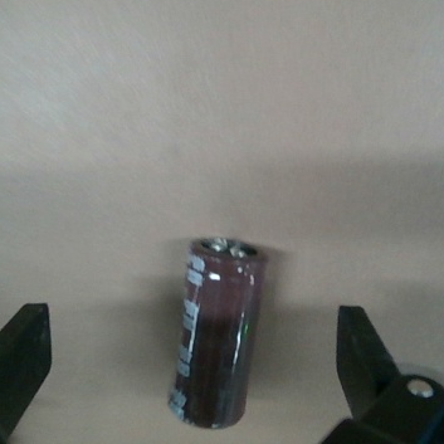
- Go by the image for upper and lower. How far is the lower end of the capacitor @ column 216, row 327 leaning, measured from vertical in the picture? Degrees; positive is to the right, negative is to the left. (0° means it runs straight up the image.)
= -5
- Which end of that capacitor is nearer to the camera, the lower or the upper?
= the upper end
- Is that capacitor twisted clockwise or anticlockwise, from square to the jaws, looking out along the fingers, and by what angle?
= 6 deg clockwise
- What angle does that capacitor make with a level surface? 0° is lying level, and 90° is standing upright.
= 5 deg
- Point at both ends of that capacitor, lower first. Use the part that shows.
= column 207, row 428 and column 224, row 238
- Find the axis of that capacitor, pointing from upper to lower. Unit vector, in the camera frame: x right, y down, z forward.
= (-0.09, 0.99, 0.11)
